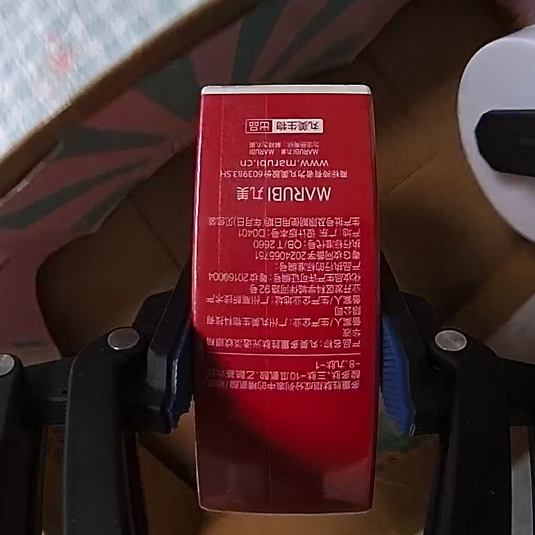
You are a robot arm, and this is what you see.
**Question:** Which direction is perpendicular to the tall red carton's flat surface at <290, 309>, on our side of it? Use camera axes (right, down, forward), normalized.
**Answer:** x=-0.05, y=-0.02, z=-1.00

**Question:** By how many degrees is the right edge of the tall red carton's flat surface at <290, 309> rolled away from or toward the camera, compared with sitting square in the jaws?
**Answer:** Toward the camera by 1°.

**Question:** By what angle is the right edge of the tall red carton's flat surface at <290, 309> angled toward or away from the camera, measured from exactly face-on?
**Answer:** 0°.

